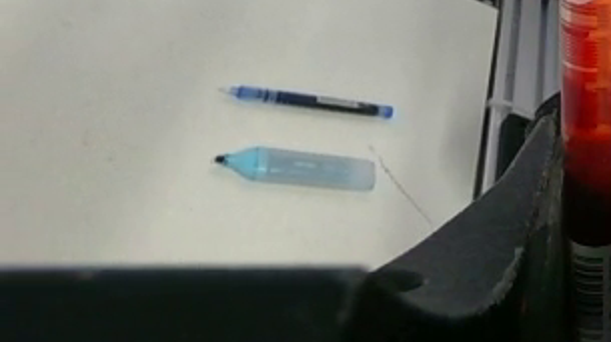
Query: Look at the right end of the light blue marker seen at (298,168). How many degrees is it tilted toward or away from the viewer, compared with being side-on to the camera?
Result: Away from the viewer by 15°.
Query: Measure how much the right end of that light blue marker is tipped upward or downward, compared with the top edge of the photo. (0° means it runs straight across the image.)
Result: Downward by 7°.
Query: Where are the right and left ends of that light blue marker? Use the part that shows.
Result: (375,177) and (215,158)
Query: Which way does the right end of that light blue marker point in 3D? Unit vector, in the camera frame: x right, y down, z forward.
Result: x=0.95, y=0.14, z=0.26
